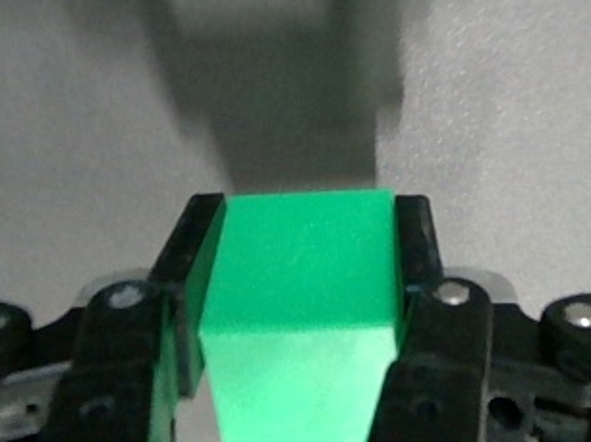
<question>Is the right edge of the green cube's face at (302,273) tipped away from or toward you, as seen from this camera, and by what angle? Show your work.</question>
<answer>Normal (right, down, forward): (-0.06, -0.70, -0.72)
Result: 5° toward.</answer>
